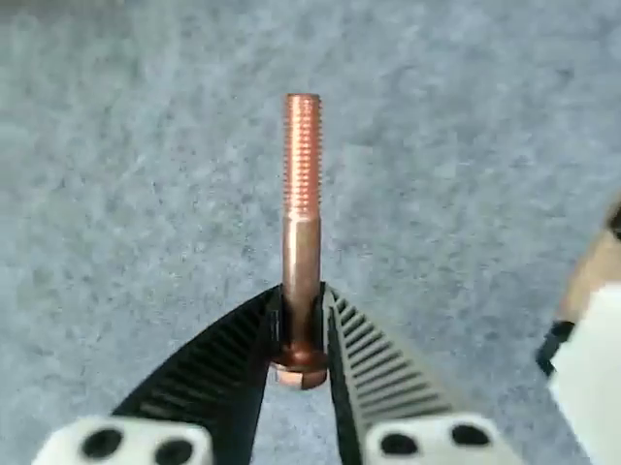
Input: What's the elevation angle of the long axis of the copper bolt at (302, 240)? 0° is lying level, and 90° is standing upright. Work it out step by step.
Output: Ends: upper (305, 94); lower (298, 387)
Axis, lower to upper (right, down, forward): [0.02, -0.99, -0.10]
Up: [-0.12, 0.37, -0.92]
Result: 16°
